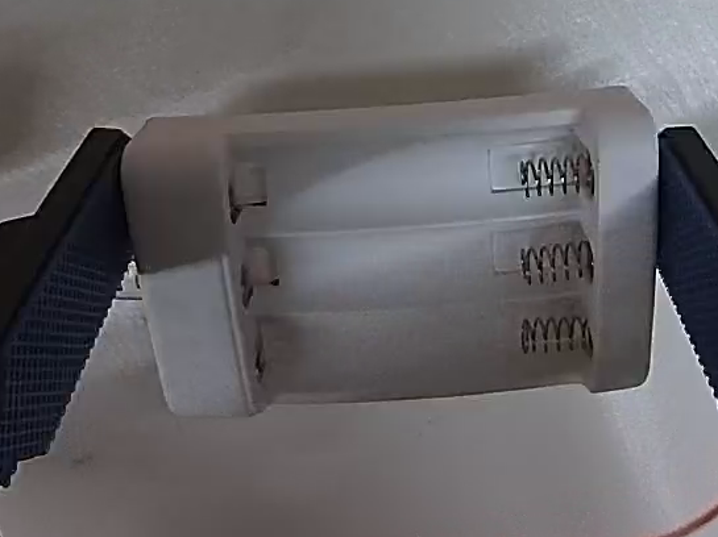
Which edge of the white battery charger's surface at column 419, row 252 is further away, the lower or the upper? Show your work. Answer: Normal (right, down, forward): (-0.07, 0.36, -0.93)
Result: lower
